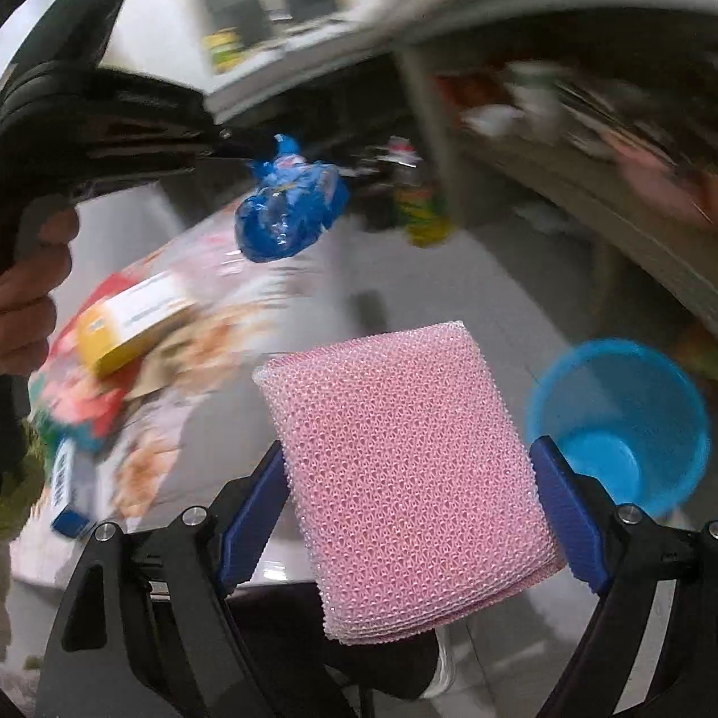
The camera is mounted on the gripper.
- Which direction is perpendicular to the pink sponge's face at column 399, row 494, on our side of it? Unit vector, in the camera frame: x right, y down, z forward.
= (0.00, -0.49, -0.87)
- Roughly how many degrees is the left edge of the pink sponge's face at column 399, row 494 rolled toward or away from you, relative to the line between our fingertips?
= Toward by 7°
